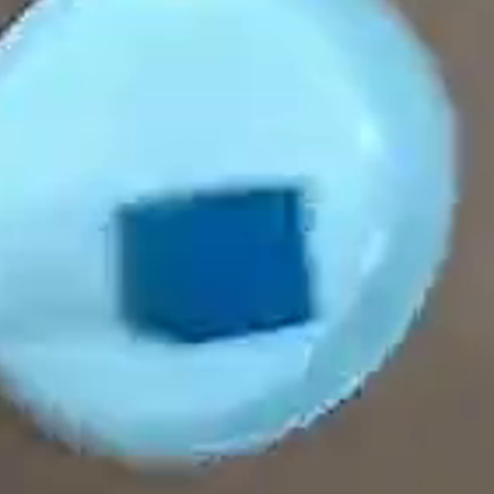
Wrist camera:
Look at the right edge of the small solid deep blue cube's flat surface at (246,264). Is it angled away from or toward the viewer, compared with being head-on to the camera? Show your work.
Normal (right, down, forward): x=0.35, y=0.06, z=-0.93
Result: Away from the viewer
